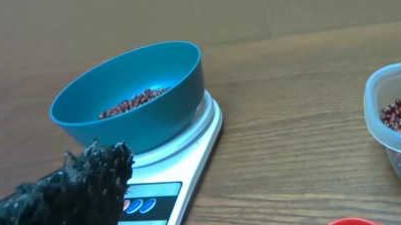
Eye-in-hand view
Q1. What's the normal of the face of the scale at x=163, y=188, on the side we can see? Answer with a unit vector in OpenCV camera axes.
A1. (-0.35, -0.71, -0.61)

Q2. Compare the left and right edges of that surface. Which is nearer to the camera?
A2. The right edge.

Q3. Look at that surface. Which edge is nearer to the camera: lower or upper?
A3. The lower edge.

